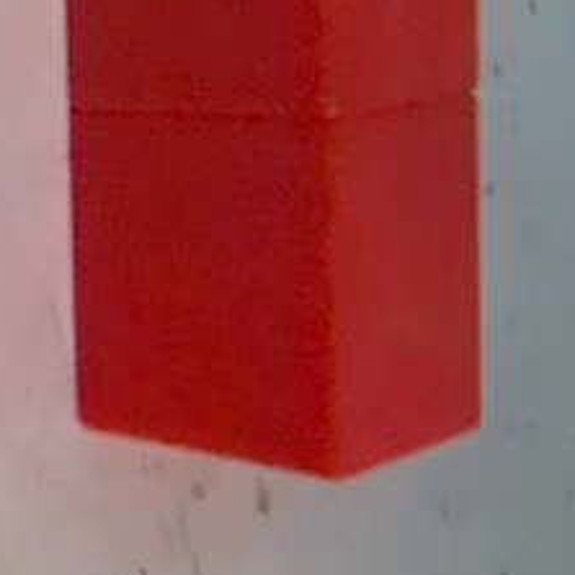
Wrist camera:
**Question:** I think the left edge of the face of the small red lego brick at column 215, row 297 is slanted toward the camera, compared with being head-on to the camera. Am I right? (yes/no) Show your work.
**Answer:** Normal (right, down, forward): (-0.45, 0.16, -0.88)
Result: no

